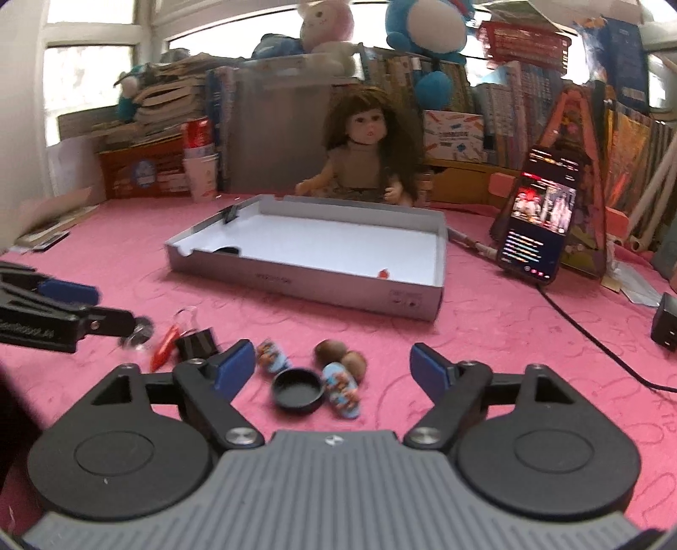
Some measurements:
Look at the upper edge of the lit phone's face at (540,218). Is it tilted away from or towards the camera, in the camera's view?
away
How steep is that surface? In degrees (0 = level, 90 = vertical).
60°
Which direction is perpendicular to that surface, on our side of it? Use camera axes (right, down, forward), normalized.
[-0.52, -0.11, -0.84]
